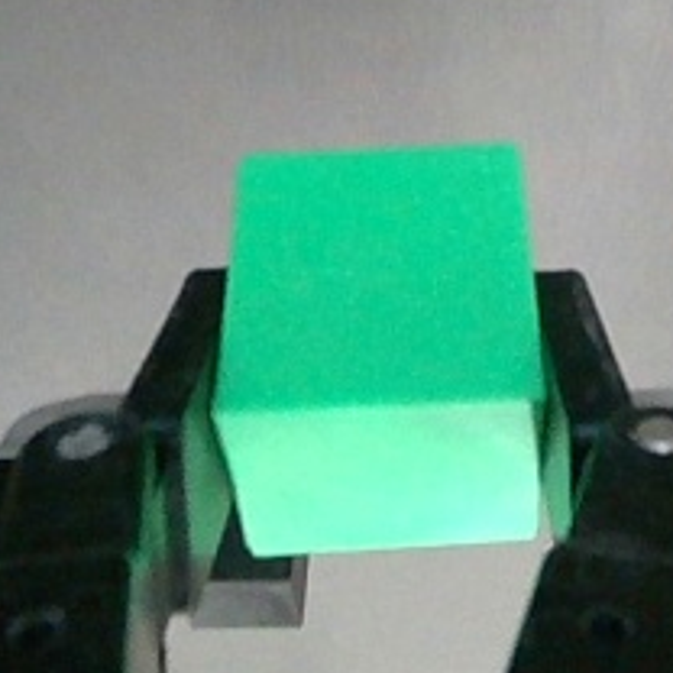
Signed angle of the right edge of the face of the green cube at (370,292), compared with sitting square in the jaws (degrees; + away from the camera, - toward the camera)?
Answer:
-1
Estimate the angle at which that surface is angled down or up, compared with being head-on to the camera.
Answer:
up by 33°
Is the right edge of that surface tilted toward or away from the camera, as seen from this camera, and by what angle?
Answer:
toward by 6°
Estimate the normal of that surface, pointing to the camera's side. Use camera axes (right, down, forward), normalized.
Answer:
x=-0.11, y=-0.51, z=-0.85
